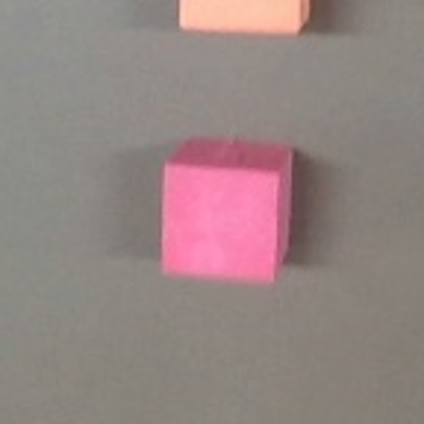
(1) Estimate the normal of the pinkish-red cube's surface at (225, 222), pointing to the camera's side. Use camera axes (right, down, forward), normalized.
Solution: x=-0.20, y=0.28, z=-0.94
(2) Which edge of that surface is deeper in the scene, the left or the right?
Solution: The left edge.
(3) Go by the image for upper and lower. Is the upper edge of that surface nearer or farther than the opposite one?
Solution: Nearer.
